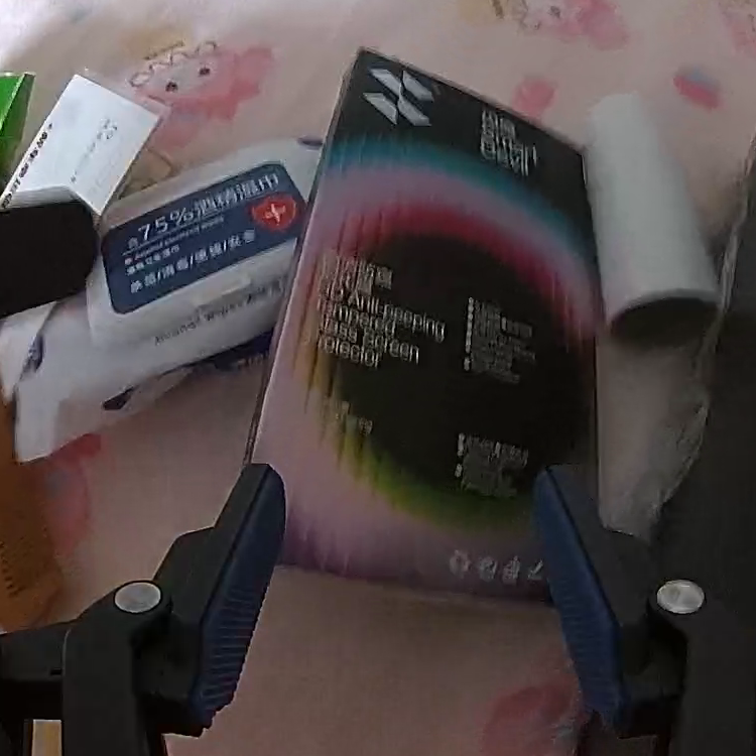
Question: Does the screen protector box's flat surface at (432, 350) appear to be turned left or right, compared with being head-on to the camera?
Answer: Right

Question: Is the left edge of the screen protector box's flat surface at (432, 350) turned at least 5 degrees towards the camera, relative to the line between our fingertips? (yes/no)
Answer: Yes

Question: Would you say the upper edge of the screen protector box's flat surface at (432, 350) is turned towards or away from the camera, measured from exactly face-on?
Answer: Away from the camera

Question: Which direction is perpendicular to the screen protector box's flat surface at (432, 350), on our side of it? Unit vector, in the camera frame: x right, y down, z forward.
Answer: x=0.35, y=-0.34, z=-0.87

